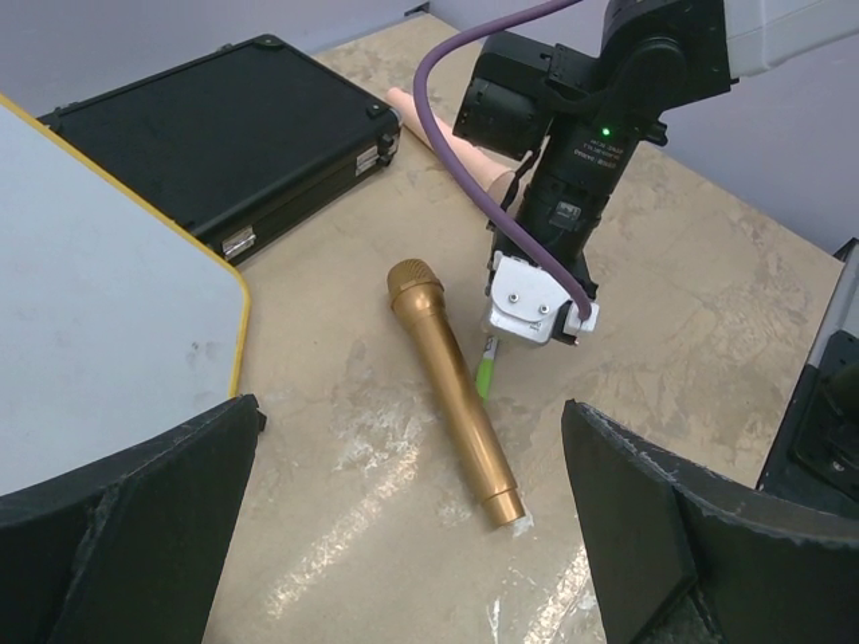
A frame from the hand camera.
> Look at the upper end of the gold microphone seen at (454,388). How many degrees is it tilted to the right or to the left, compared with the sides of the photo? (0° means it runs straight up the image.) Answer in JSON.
{"direction": "left", "degrees": 23}
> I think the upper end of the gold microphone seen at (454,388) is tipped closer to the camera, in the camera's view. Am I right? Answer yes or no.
no
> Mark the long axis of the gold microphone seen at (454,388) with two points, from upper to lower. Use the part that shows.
(400,262) and (512,521)
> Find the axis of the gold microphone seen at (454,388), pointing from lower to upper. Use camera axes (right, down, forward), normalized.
[-0.36, -0.83, 0.44]
